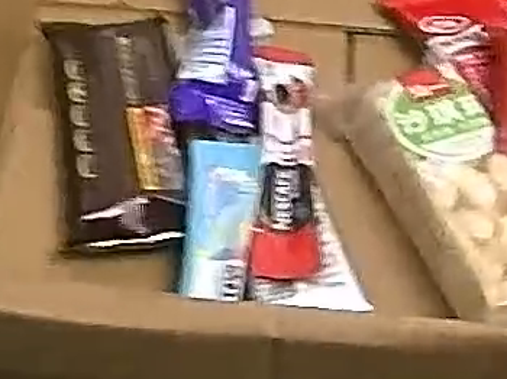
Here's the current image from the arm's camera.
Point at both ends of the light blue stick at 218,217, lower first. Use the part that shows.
211,300 and 225,134
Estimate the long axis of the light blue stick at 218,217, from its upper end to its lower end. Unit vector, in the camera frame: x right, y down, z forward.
x=-0.06, y=0.88, z=-0.47
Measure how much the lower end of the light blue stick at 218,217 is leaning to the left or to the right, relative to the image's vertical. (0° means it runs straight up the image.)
left by 5°
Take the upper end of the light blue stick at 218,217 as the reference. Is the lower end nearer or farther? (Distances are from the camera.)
nearer
